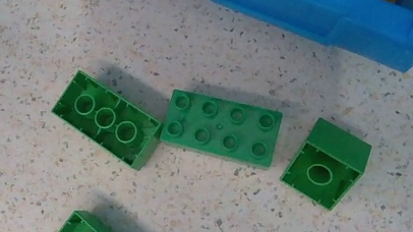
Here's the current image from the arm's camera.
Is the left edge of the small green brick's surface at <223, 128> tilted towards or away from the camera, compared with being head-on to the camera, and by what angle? away by 3 deg
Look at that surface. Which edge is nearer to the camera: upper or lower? lower
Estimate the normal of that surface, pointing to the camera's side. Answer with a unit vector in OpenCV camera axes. [-0.10, -0.26, -0.96]
